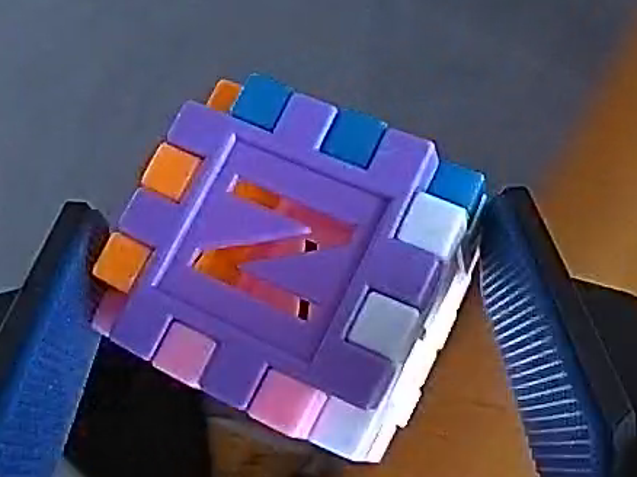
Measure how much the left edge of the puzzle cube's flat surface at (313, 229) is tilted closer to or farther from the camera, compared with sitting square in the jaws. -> 4° farther
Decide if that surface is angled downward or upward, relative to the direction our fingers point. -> up
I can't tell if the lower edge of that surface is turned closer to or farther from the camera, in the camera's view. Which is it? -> closer
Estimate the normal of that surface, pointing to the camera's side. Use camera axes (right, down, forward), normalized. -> (-0.03, -0.24, -0.97)
